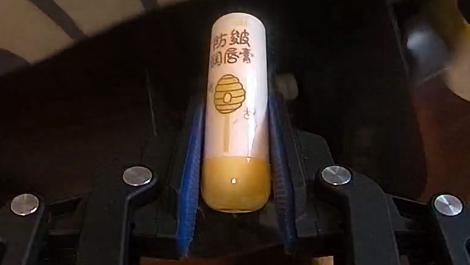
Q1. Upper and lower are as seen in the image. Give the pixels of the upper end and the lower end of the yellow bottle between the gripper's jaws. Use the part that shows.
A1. (x=237, y=12) and (x=235, y=212)

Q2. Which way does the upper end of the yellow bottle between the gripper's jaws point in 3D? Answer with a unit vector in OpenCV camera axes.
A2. [0.01, -0.93, 0.36]

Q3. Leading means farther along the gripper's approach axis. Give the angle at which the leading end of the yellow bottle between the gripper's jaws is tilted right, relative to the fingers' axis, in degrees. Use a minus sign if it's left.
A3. 1

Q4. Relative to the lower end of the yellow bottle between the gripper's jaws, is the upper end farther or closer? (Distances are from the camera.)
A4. Farther.

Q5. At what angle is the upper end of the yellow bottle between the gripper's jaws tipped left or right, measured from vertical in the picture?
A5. 1 deg right.

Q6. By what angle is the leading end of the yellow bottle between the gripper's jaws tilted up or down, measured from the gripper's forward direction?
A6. 35 deg up.

